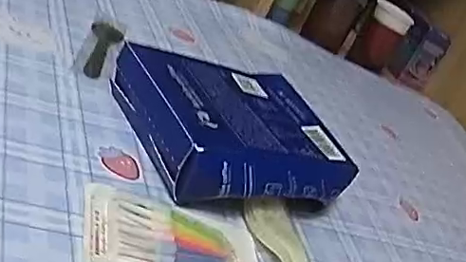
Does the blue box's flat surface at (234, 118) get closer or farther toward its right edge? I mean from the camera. Farther.
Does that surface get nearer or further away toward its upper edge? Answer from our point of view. Further away.
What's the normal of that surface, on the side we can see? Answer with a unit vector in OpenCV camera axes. (0.50, -0.77, -0.39)
